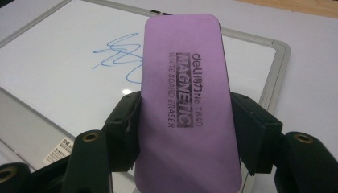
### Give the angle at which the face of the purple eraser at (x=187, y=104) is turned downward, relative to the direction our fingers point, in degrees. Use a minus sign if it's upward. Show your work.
Normal (right, down, forward): [-0.05, -0.32, -0.95]
Fingers: [-0.01, -0.31, 0.95]
Result: -37

